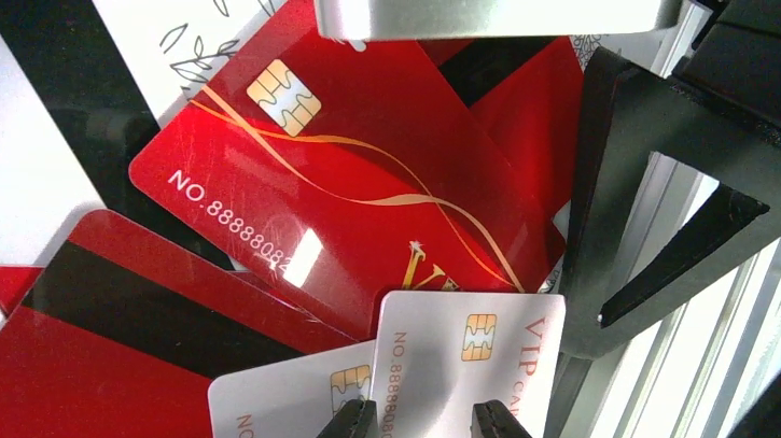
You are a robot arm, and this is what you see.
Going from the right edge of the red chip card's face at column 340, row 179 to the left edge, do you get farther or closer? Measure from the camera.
Closer
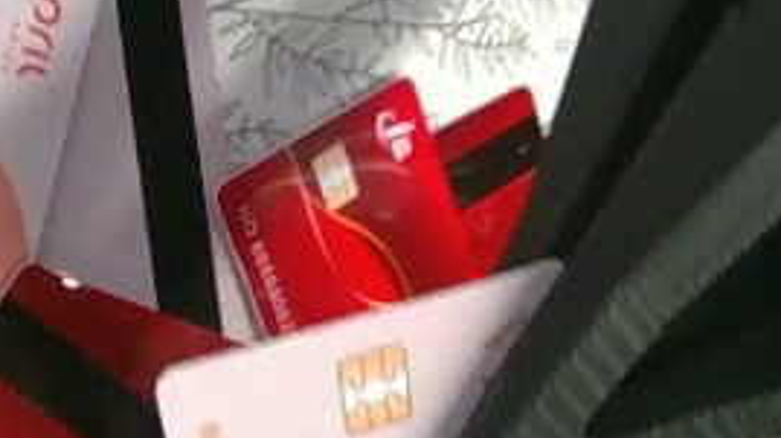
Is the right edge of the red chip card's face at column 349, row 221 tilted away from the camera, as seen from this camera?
Yes
